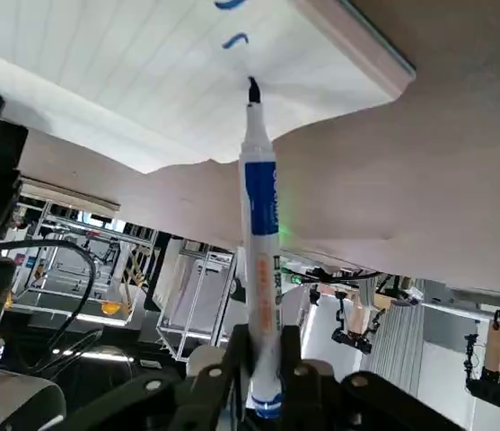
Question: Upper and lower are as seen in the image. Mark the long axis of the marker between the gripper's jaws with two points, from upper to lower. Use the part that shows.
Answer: <254, 77> and <269, 418>

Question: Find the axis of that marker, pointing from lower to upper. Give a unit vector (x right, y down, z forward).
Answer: (-0.05, -0.99, -0.15)

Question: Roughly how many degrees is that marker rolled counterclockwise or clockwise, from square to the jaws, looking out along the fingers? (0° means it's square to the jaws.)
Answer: Counterclockwise by 1 degree

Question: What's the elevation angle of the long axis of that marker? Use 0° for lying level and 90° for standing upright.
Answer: 64 degrees

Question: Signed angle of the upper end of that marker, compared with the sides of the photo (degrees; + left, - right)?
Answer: 3

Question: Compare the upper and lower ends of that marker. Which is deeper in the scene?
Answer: Lower

